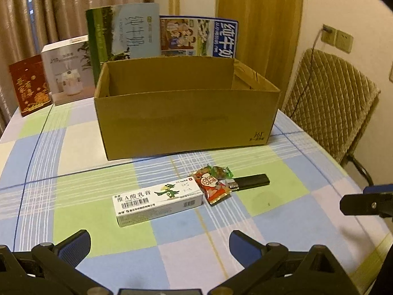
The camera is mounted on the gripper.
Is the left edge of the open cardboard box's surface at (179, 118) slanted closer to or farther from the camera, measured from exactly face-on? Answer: Closer.
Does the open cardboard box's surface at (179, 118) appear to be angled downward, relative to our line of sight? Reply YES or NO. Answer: YES
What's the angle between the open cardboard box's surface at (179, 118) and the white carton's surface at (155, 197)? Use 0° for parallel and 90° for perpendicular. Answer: 88 deg.
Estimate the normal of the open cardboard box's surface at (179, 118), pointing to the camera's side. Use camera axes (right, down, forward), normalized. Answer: (0.27, 0.64, -0.72)
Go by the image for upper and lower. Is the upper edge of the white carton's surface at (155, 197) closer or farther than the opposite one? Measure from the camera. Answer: Farther.
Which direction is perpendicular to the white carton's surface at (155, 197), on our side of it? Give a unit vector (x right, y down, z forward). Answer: (0.10, -0.79, -0.61)
